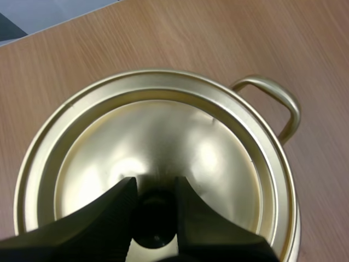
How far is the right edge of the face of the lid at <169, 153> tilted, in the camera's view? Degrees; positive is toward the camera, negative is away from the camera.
4
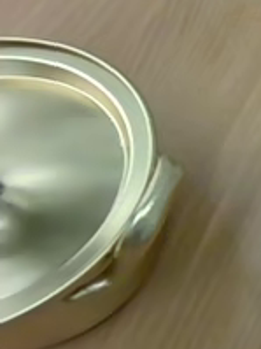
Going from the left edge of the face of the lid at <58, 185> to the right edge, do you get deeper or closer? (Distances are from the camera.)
Closer
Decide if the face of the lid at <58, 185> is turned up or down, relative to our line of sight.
Up
